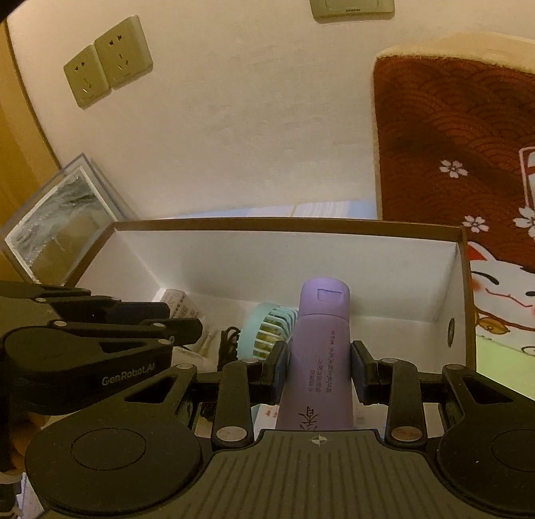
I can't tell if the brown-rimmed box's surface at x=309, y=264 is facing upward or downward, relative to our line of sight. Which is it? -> Down
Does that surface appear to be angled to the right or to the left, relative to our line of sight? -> Left
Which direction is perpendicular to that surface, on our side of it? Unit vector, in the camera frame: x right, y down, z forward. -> [-0.34, 0.74, -0.58]
